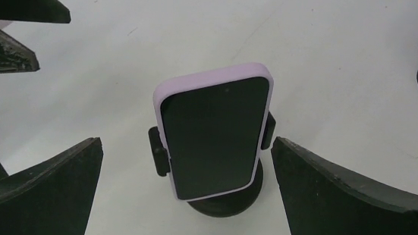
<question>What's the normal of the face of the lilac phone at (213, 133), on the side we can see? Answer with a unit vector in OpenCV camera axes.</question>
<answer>[0.29, 0.72, -0.63]</answer>
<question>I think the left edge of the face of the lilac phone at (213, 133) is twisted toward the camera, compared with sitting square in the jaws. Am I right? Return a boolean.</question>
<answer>True</answer>
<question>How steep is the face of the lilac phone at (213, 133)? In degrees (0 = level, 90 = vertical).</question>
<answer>82°</answer>
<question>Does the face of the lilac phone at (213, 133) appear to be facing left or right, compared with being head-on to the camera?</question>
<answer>Right</answer>
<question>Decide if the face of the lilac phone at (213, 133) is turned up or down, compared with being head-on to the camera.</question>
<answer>Down</answer>
